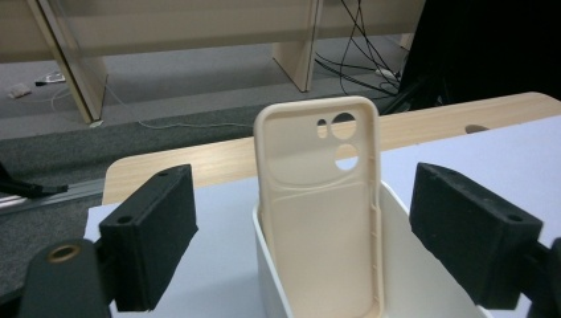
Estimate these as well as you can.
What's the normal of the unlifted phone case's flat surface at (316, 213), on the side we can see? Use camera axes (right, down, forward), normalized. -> x=0.25, y=0.16, z=-0.95
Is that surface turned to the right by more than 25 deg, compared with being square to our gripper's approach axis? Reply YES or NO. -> NO
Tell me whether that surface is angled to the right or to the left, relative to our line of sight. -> To the right
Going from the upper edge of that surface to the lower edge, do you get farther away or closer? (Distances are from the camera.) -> Farther away
